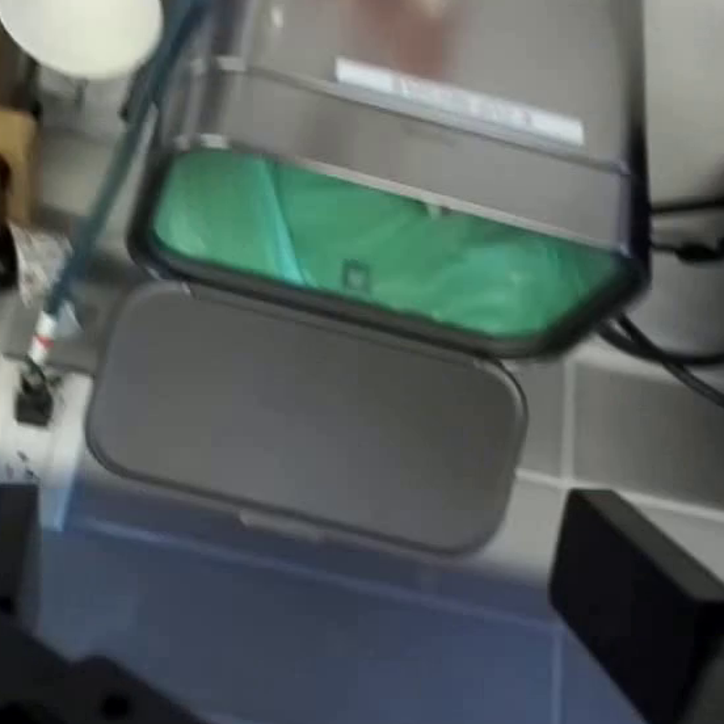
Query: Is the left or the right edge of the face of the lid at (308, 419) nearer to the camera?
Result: The left edge.
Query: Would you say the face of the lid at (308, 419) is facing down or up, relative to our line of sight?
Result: Up.
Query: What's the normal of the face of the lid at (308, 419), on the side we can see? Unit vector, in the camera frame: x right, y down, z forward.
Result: x=0.35, y=-0.33, z=-0.88
